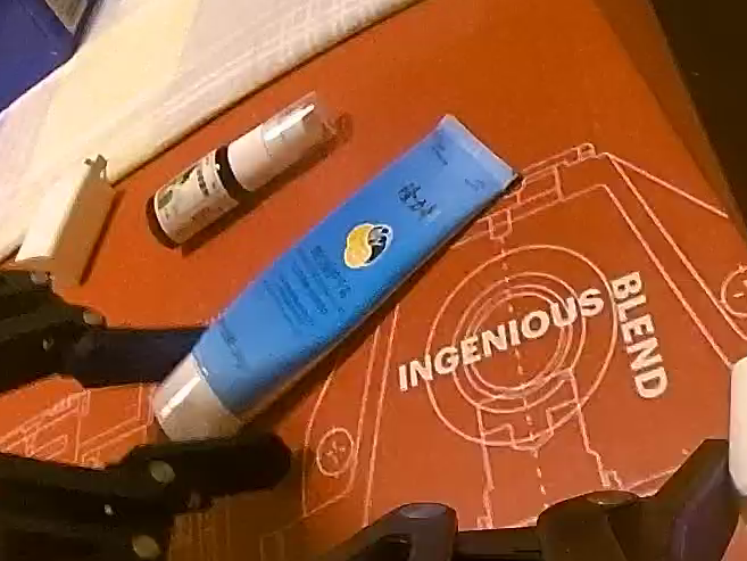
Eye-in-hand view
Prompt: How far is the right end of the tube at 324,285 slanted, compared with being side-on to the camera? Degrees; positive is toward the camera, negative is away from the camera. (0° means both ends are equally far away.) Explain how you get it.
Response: Ends: right 494,144; left 168,437
Axis, left to right (right, down, forward): [0.77, -0.63, 0.10]
Result: -3

